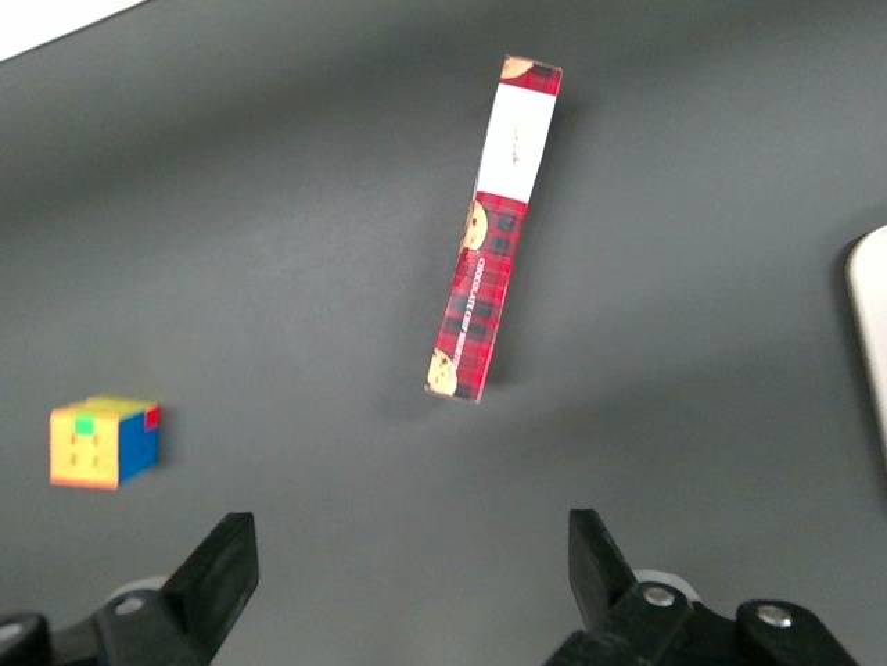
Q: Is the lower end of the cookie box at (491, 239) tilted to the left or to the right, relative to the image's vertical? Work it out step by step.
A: Ends: lower (453, 398); upper (534, 61)
Result: Left.
